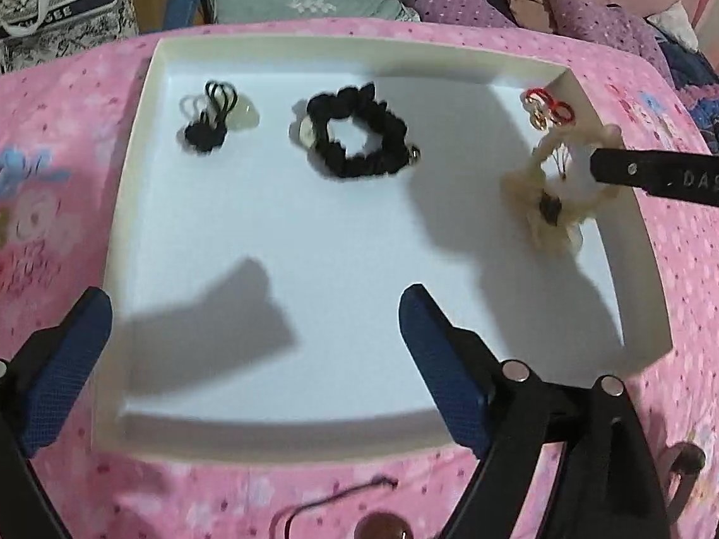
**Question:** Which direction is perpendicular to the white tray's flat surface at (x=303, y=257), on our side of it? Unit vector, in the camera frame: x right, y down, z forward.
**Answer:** [0.23, -0.32, -0.92]

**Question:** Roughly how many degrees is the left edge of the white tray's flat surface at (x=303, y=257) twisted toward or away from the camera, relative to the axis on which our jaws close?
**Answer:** away by 2 degrees

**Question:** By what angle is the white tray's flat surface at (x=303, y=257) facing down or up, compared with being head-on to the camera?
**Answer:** up by 20 degrees

